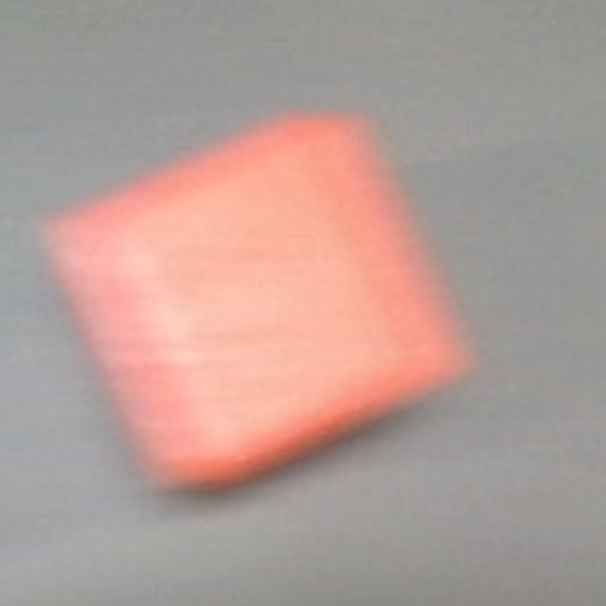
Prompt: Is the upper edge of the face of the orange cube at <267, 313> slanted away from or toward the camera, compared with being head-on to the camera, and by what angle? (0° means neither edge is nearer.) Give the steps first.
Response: Normal (right, down, forward): [0.10, -0.12, -0.99]
Result: 7 degrees away

